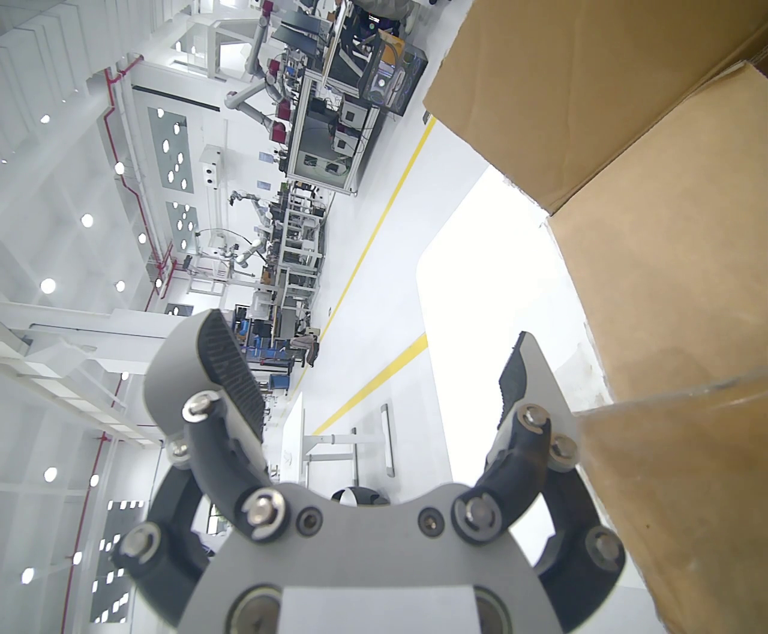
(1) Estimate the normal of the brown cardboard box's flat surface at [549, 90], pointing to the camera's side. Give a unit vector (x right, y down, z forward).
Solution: [-0.39, 0.55, -0.74]
